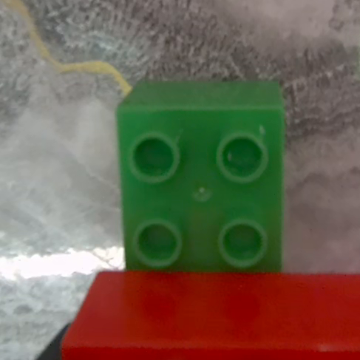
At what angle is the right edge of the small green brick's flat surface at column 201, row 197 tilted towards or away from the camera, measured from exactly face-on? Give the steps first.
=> Normal (right, down, forward): x=-0.12, y=0.36, z=-0.92
Result: towards the camera by 5°
